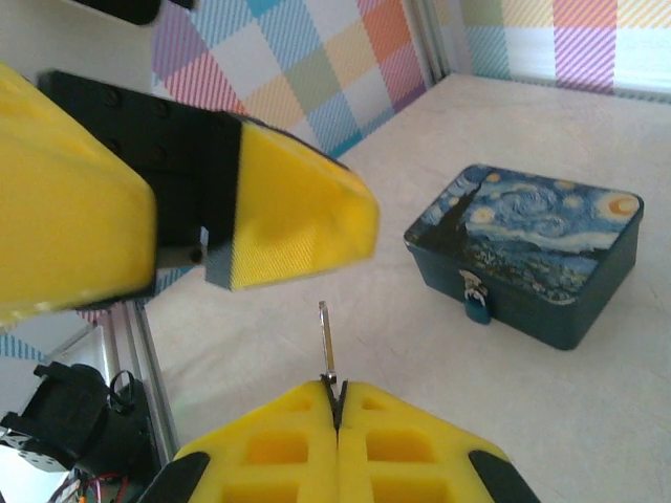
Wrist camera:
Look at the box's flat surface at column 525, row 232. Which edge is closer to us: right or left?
The right edge
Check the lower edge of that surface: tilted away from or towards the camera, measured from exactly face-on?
Towards the camera
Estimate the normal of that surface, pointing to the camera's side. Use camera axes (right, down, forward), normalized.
[-0.41, -0.65, -0.64]
